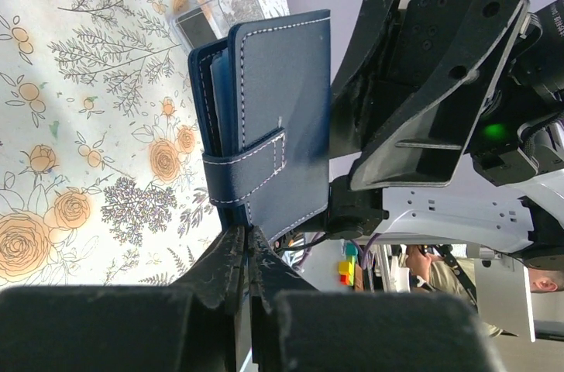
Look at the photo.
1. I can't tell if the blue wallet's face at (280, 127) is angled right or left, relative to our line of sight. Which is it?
Right
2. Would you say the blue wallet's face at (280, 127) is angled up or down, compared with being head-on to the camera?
Down
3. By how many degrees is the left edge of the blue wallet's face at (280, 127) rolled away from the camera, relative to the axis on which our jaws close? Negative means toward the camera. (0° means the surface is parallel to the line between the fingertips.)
-48
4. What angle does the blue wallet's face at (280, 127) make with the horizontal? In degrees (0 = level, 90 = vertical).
25°
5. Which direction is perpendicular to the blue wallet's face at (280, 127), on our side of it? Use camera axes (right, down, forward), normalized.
[0.79, 0.30, -0.53]
